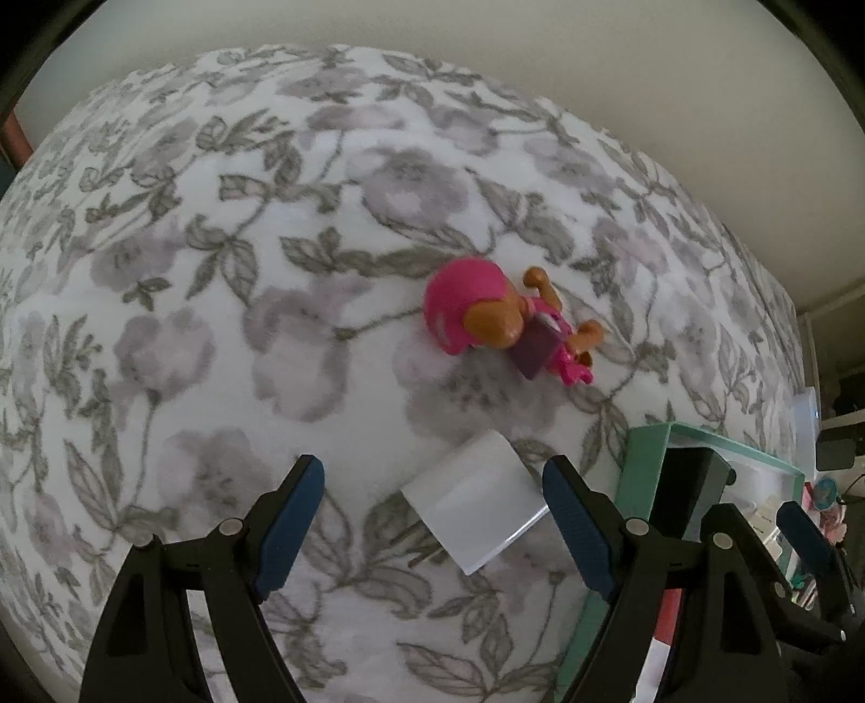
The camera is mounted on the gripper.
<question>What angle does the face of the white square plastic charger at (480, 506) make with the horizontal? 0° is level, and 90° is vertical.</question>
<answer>2°</answer>
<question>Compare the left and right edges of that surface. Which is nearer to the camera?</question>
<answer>left</answer>
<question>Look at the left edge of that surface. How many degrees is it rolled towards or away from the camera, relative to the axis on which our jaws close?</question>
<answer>9° towards</answer>
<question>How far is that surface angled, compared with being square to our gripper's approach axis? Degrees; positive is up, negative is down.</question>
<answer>26</answer>
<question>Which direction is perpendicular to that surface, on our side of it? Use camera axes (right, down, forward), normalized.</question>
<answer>x=0.17, y=-0.24, z=-0.96</answer>
